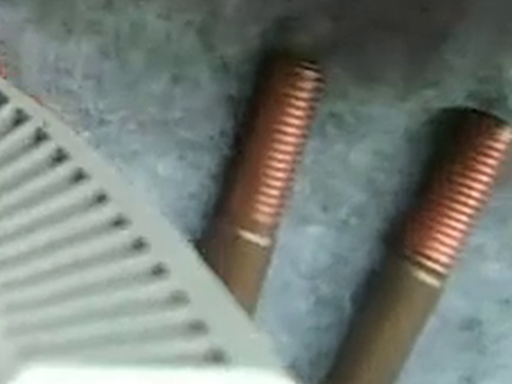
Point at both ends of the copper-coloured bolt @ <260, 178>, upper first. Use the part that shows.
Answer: <298, 59> and <221, 300>
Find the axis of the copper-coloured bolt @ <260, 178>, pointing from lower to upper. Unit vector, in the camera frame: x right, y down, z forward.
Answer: [0.31, -0.93, -0.19]
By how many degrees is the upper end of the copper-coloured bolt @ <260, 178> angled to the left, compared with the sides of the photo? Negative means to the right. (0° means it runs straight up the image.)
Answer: -18
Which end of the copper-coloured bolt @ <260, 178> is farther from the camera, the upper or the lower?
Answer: Lower.
